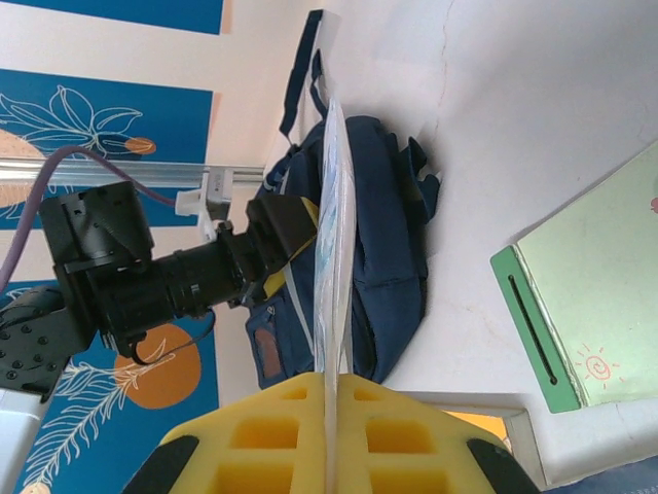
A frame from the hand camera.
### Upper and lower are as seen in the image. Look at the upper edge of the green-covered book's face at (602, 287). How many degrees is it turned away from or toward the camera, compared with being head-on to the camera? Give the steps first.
Normal (right, down, forward): (-0.91, 0.00, -0.42)
Result: Toward by 4 degrees.

